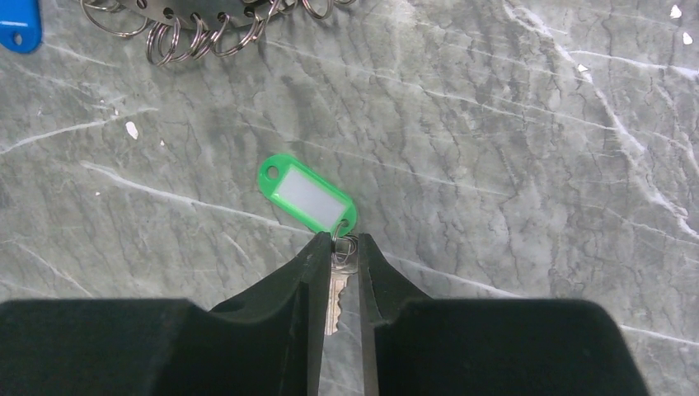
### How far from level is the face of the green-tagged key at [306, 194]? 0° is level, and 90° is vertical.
3°

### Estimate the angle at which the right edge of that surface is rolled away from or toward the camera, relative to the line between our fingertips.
toward by 5°

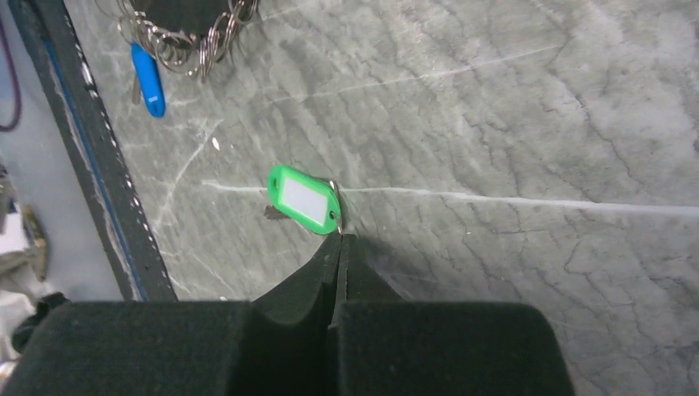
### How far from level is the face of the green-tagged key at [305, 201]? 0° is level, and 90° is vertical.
3°

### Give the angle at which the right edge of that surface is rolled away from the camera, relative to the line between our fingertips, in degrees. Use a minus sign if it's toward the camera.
-36

